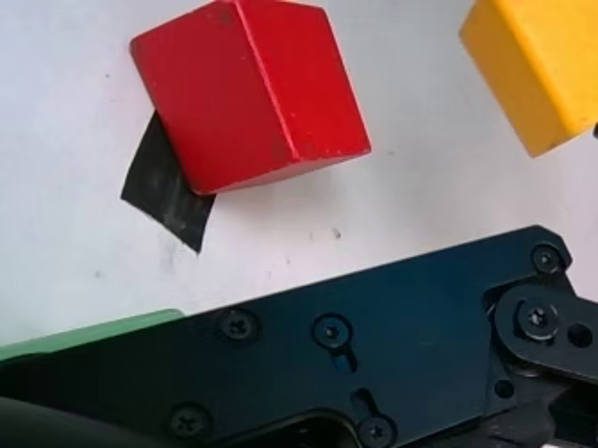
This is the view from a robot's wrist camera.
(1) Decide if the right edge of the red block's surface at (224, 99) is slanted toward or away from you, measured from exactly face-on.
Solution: Toward.
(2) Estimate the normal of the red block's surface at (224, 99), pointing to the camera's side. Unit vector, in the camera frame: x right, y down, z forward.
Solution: [-0.59, 0.25, -0.77]
